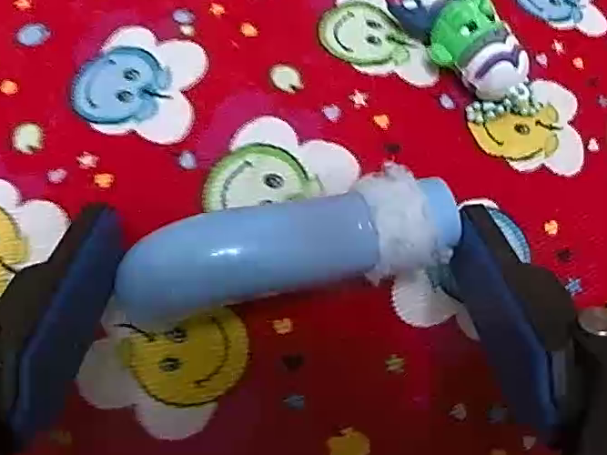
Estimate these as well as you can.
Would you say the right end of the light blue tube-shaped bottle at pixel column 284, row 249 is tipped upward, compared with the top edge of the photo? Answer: Yes
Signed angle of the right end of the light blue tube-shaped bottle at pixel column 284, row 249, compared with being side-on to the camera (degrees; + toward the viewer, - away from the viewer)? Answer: -6
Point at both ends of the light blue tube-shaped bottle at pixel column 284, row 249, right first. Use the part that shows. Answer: column 456, row 204 and column 110, row 282
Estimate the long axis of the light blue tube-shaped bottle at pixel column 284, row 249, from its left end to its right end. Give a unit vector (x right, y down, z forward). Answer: x=0.97, y=-0.22, z=0.13
